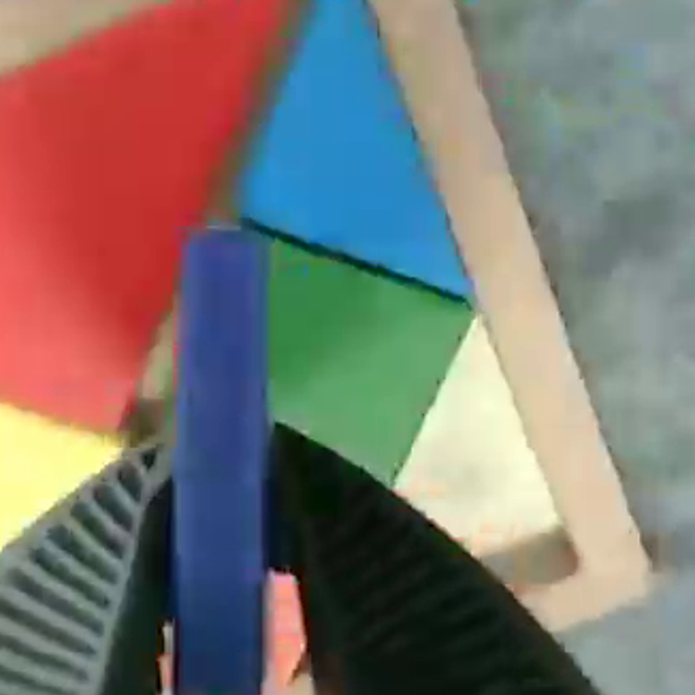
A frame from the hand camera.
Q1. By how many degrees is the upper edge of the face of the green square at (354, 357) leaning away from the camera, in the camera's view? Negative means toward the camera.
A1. -24

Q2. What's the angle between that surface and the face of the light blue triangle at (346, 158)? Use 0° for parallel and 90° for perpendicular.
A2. 1°

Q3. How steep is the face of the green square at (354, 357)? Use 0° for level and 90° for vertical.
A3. 2°

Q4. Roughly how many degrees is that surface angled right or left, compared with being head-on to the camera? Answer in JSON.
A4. {"direction": "right", "degrees": 3}

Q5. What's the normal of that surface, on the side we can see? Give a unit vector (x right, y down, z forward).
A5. [0.04, 0.40, -0.92]

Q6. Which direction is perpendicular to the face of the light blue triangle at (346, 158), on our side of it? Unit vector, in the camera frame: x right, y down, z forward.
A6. [0.05, 0.41, -0.91]

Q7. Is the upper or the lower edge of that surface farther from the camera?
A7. The lower edge

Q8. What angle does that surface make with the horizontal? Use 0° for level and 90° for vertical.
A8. 3°

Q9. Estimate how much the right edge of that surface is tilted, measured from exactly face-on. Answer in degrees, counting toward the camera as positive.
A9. -3

